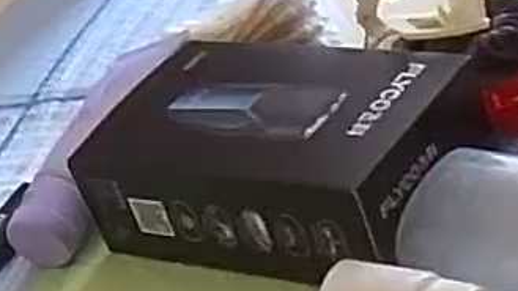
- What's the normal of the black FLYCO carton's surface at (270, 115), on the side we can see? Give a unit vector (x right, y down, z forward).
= x=-0.29, y=-0.80, z=-0.52
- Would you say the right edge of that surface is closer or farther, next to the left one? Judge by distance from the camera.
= closer
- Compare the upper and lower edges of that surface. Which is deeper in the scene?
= the upper edge
